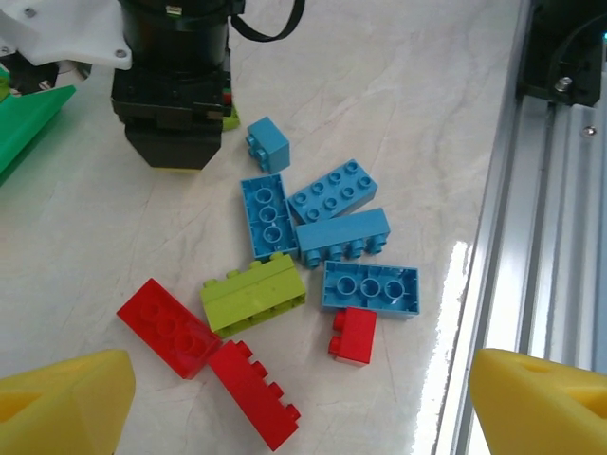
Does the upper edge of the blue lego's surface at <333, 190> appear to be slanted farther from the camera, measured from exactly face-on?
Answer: Yes.
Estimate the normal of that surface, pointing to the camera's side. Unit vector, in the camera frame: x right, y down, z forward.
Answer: [0.02, -0.41, -0.91]
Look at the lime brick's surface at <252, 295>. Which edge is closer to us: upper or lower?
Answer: Lower.
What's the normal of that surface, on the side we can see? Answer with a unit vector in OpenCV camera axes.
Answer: [0.02, -0.40, -0.91]
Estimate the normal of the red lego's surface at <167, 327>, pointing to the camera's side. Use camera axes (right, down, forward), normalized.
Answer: [0.09, -0.45, -0.89]
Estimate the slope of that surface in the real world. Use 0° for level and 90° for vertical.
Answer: 5°.
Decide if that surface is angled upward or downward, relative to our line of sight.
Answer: Up.
